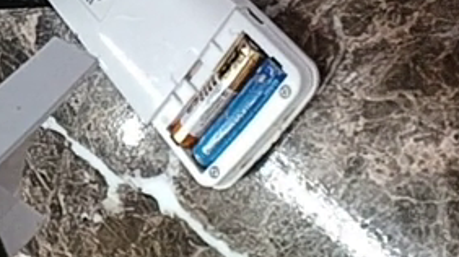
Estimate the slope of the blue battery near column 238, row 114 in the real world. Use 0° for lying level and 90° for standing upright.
2 deg
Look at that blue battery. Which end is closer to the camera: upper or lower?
The upper end
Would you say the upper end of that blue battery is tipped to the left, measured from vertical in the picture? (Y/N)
N
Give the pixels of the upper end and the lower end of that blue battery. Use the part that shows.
column 278, row 64 and column 197, row 161
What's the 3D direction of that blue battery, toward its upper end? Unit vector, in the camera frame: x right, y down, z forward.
x=0.60, y=-0.69, z=-0.40
